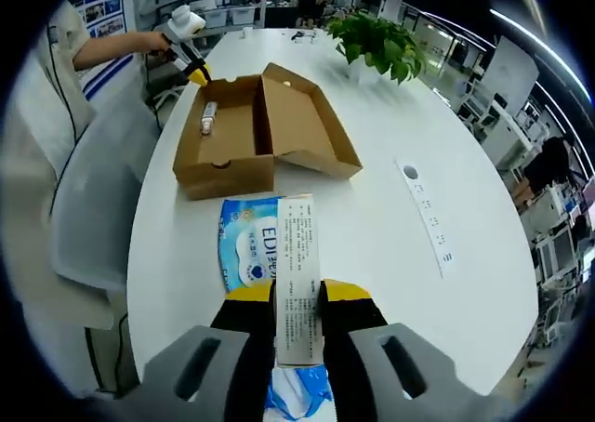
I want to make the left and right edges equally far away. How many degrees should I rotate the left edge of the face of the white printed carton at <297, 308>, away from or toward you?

Turn it toward me by 3 deg

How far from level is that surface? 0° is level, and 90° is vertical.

9 deg

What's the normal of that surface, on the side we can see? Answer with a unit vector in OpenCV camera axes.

x=-0.06, y=-0.50, z=-0.86

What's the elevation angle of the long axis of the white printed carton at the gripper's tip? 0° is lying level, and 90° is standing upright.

2 deg

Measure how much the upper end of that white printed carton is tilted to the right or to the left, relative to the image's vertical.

Left by 1 deg

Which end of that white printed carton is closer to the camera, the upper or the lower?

Lower

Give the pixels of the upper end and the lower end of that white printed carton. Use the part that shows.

<296, 194> and <300, 367>

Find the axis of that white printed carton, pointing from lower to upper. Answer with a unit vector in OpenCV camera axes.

x=-0.02, y=-0.87, z=0.49

